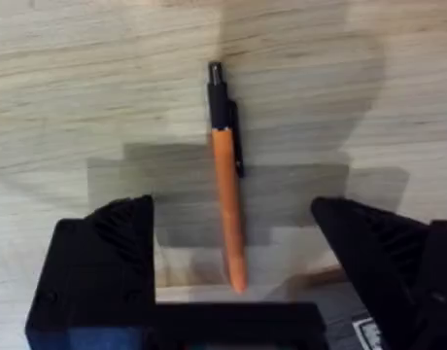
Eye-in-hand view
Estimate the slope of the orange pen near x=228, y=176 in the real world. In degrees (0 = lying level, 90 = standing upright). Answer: 0°.
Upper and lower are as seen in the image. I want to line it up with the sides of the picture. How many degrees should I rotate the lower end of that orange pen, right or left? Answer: Turn it 5° left.
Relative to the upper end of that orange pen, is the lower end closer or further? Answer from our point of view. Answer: Further.
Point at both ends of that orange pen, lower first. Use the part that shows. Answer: x=238, y=292 and x=218, y=61
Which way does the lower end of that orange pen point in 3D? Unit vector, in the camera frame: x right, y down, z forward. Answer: x=0.08, y=0.90, z=0.42
